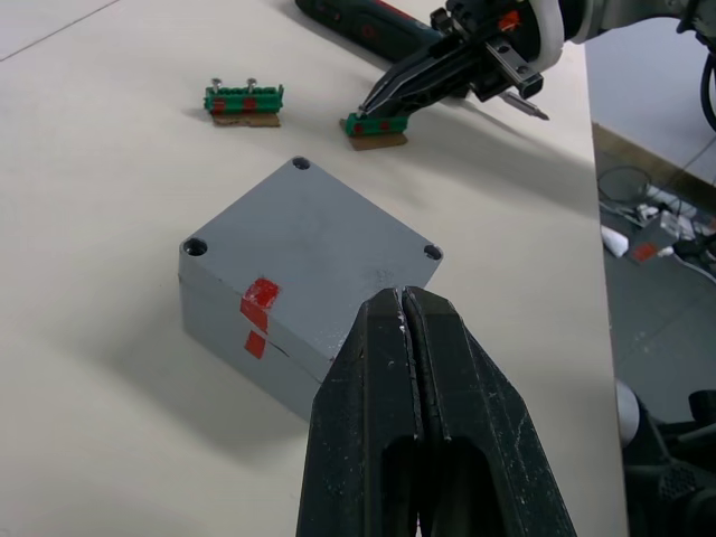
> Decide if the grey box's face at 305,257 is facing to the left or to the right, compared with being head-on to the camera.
To the right.
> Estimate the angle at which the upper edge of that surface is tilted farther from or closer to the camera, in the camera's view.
38° farther from the camera.
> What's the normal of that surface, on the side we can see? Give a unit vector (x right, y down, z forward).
[0.31, -0.58, -0.76]
